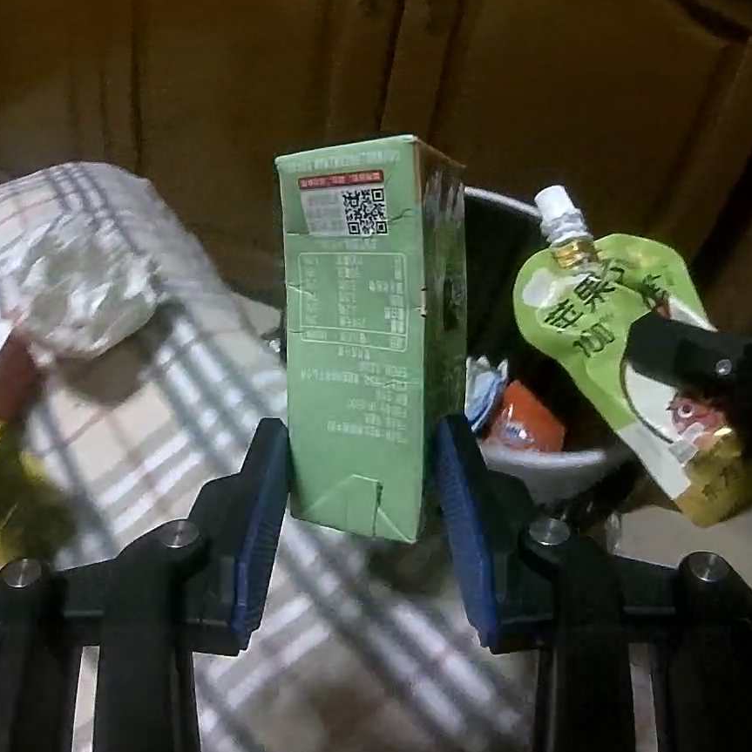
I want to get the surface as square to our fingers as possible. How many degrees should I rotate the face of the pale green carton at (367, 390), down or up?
Turn it 16° down.

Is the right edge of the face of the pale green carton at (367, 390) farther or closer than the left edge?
Closer.

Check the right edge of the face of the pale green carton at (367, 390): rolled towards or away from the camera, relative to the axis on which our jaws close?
Towards the camera.

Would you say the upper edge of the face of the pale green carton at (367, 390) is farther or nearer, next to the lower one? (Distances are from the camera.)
Nearer.

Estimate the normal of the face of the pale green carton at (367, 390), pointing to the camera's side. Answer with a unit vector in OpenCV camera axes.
[-0.36, 0.13, -0.92]

